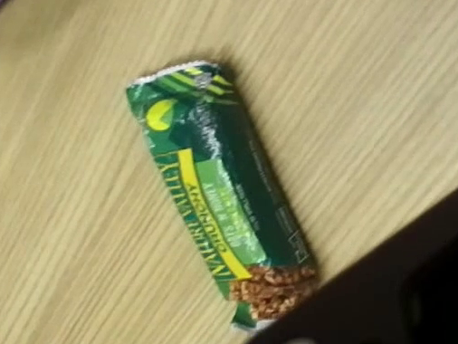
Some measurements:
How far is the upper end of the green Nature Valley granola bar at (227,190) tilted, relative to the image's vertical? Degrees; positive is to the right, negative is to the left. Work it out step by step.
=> Ends: upper (171,66); lower (282,314)
Result: -24
